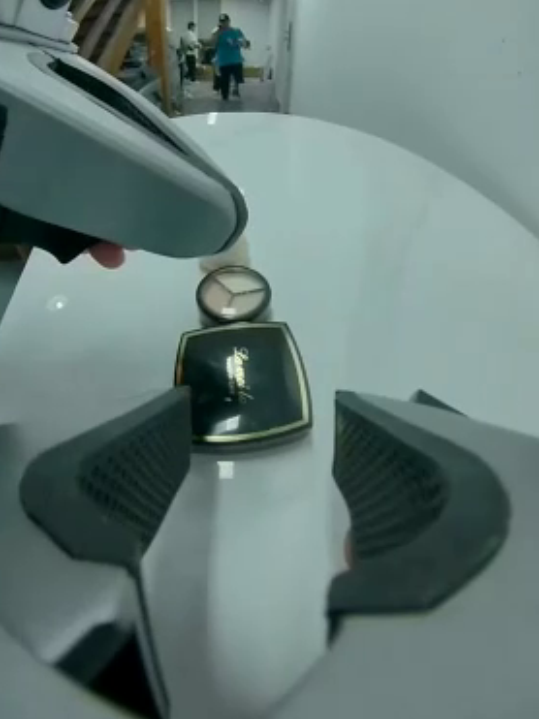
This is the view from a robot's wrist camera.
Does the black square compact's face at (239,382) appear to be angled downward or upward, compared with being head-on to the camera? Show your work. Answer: Normal (right, down, forward): [0.02, -0.47, -0.88]
Result: upward
